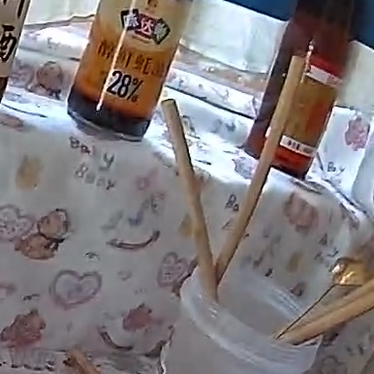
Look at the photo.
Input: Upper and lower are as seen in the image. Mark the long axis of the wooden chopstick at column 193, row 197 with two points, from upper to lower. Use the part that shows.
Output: column 166, row 97 and column 213, row 298
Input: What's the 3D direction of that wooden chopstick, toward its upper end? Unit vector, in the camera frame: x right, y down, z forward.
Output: [-0.23, -0.87, -0.44]
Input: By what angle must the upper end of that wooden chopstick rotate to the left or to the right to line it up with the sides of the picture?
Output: Turn it right by 13 degrees
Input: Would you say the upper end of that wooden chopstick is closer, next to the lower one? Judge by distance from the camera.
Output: Yes
